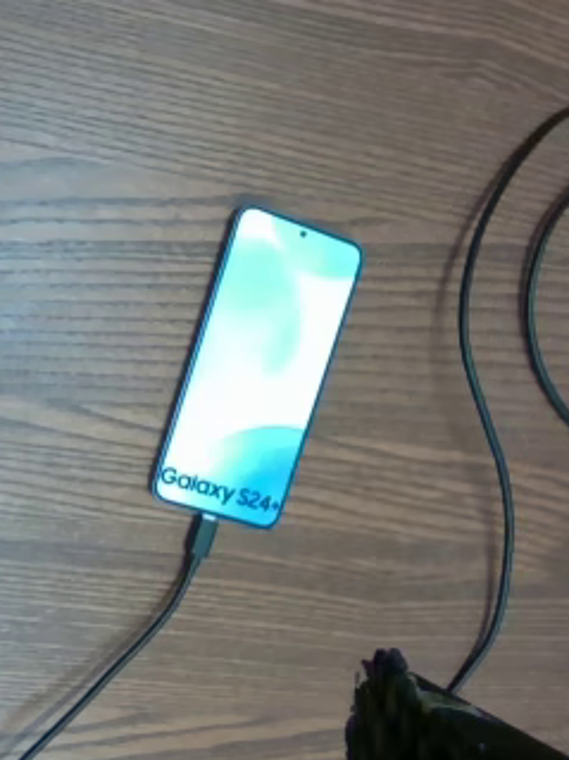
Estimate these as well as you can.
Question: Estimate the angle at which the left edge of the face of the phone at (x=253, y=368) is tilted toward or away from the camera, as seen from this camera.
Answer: 28° toward.

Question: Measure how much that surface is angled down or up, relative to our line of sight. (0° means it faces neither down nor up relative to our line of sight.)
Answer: 4° down.

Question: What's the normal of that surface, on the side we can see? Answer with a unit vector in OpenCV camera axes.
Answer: [0.50, 0.07, -0.86]

